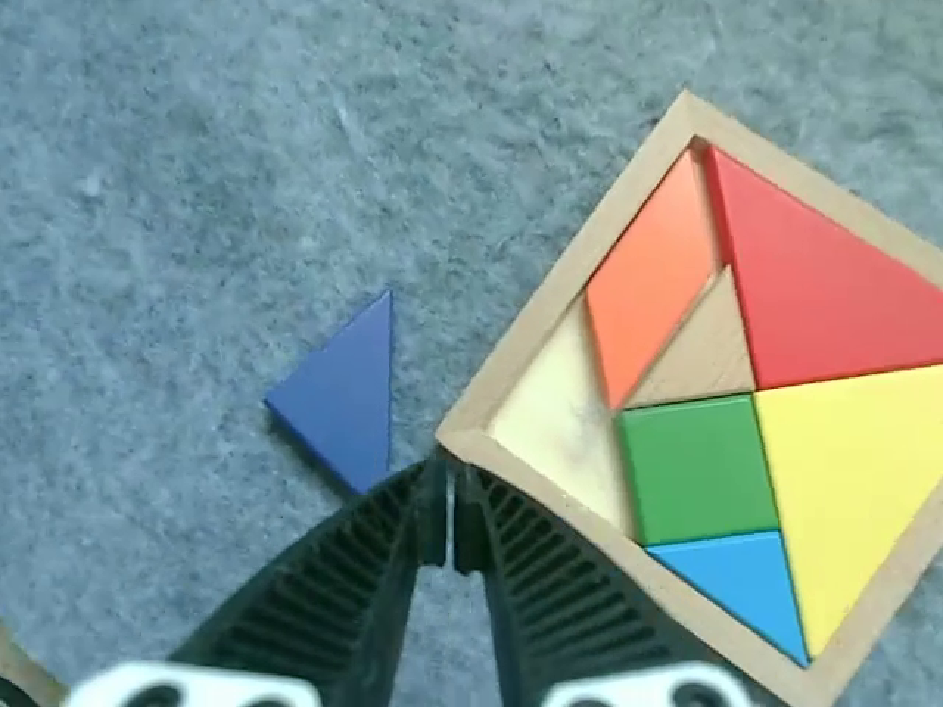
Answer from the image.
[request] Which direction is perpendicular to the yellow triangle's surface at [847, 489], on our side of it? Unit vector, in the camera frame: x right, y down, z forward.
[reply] x=-0.13, y=-0.11, z=-0.99
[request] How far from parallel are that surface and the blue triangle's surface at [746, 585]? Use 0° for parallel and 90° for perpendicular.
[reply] 0 degrees
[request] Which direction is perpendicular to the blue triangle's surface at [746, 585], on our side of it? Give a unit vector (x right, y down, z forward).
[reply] x=-0.13, y=-0.12, z=-0.98
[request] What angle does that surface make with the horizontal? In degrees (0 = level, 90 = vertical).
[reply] 2 degrees
